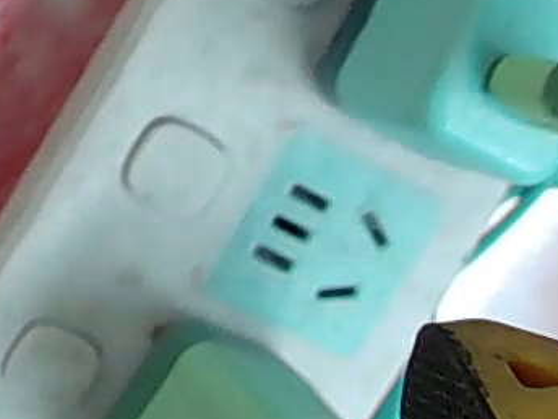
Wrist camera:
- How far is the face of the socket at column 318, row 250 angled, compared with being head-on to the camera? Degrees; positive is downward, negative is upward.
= 15
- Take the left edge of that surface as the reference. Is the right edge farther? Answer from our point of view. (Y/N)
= Y
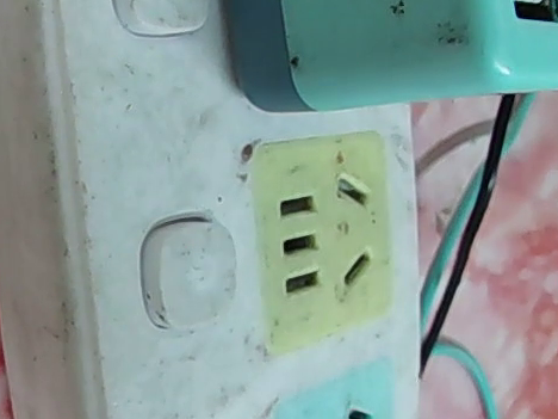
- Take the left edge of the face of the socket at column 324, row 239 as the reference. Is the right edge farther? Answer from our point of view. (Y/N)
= Y
